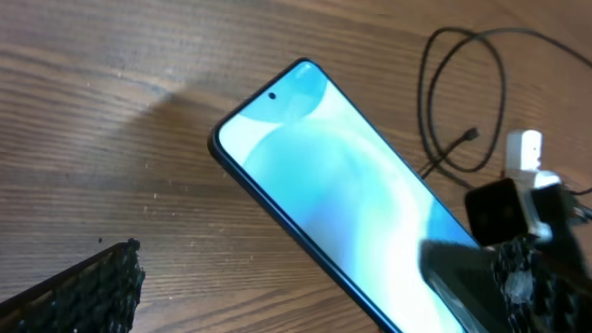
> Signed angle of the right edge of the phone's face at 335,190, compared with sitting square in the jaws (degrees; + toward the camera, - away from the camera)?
-31
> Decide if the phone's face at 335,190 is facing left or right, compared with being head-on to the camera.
right
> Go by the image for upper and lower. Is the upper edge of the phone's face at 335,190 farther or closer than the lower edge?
farther
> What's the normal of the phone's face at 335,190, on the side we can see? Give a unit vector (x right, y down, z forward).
x=0.49, y=-0.32, z=-0.81
